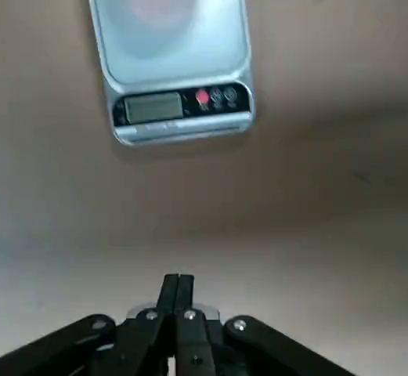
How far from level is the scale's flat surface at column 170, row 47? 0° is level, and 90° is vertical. 1 degree.
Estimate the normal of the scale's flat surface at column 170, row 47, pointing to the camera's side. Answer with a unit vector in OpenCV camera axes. [0.14, 0.10, -0.98]
